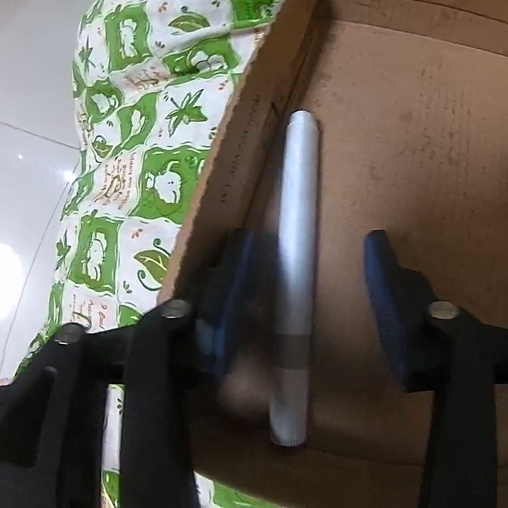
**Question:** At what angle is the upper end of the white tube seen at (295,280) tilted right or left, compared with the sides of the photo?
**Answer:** Right by 2°

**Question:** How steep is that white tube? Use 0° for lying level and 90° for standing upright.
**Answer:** 1°

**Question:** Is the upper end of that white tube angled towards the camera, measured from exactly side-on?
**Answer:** No

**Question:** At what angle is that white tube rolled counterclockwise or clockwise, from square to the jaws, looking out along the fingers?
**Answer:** Clockwise by 2°

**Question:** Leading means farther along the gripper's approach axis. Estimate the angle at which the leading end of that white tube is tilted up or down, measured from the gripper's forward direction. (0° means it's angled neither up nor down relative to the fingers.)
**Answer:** Up by 46°

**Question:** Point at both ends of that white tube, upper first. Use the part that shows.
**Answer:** (302,111) and (289,446)

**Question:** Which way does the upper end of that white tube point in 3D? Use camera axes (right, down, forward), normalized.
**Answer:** [0.08, -0.98, 0.18]

